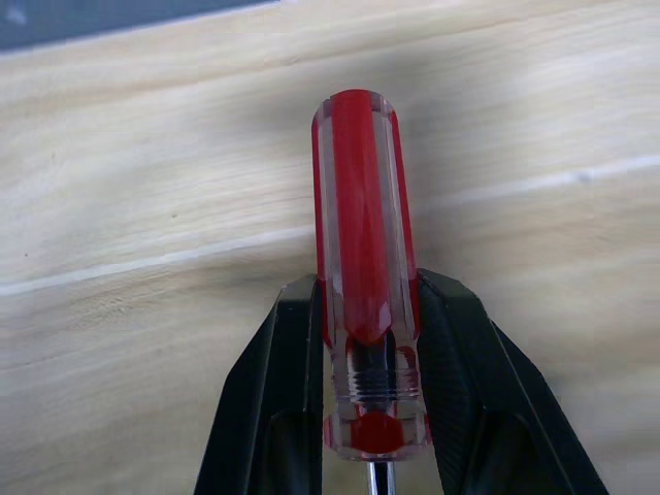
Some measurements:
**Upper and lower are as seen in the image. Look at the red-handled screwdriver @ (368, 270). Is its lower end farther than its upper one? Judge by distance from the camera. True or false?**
false

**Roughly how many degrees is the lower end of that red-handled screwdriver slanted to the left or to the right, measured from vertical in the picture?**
5° right

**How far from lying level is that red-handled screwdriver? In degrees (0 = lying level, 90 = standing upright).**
5°

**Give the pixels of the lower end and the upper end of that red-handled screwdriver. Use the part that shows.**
(383, 460) and (353, 89)

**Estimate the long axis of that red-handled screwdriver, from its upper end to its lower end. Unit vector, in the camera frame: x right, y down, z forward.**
(0.06, 0.97, -0.24)

